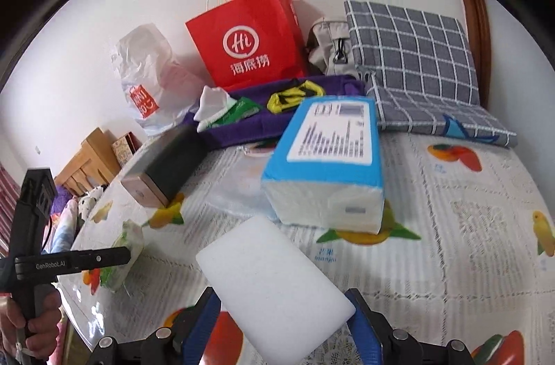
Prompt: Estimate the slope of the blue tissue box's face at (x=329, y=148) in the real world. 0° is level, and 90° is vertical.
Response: 1°

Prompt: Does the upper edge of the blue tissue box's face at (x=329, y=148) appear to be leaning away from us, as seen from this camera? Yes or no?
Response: yes

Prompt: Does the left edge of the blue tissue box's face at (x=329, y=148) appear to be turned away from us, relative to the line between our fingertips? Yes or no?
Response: yes

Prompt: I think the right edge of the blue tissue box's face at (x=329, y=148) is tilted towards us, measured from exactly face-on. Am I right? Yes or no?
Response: yes

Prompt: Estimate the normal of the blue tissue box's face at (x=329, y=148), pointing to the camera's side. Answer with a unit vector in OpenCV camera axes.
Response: (-0.26, -0.71, -0.65)

